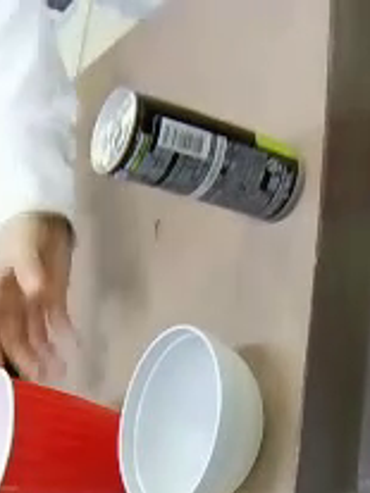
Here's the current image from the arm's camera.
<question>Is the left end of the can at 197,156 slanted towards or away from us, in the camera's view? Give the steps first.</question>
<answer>Ends: left 94,125; right 298,191
Axis, right to left (right, down, forward): [-0.86, -0.23, -0.46]
Result: Towards us</answer>
